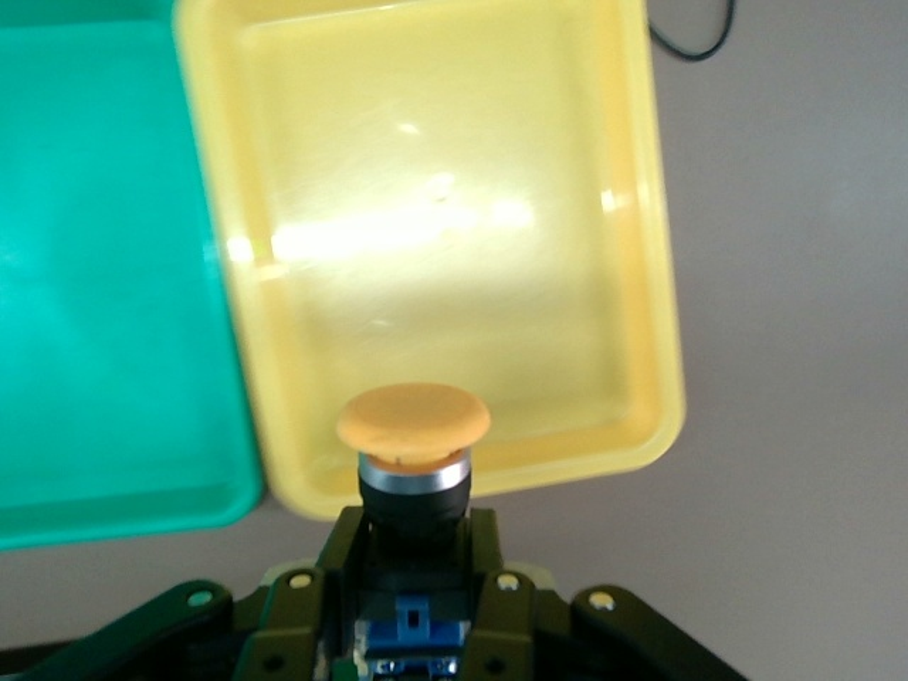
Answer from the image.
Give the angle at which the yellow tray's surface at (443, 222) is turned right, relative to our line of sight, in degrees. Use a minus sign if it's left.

2

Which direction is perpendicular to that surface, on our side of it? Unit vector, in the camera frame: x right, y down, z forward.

x=0.05, y=0.13, z=-0.99

